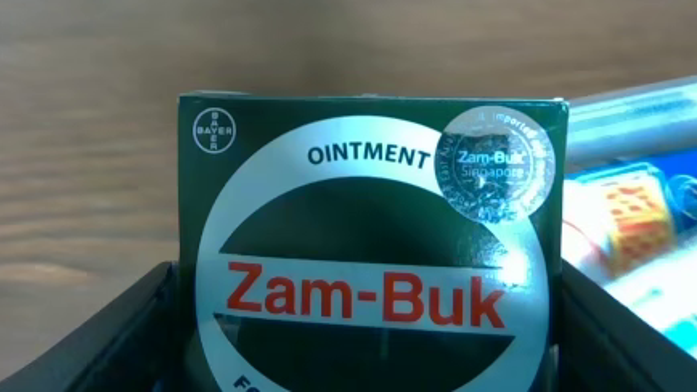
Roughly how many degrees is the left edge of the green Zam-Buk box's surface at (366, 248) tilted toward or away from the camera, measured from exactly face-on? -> 6 degrees away
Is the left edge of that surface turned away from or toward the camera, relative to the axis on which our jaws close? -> away
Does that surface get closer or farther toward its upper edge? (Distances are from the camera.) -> closer
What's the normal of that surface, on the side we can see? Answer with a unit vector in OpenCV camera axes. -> (-0.14, 0.11, -0.98)
